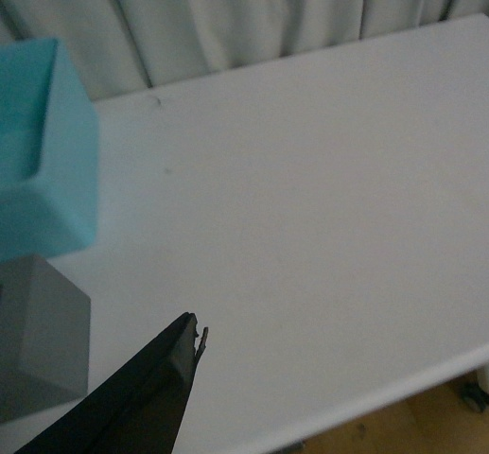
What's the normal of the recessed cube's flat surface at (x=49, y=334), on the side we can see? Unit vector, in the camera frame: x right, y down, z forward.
x=0.97, y=-0.23, z=0.01
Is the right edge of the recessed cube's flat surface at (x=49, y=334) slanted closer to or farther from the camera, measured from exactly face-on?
Farther
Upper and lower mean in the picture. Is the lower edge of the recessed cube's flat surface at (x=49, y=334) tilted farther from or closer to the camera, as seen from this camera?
Closer
